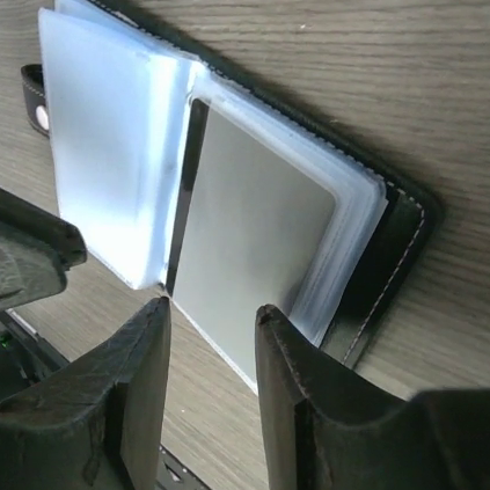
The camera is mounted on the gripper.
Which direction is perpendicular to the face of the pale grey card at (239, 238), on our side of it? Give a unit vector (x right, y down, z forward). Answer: (-0.70, 0.36, -0.61)
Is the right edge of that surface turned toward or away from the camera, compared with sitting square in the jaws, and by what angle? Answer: 47° toward.
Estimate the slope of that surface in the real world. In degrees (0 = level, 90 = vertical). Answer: 1°.
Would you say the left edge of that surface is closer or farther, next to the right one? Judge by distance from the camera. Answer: Farther.
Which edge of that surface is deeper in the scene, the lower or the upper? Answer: Lower.
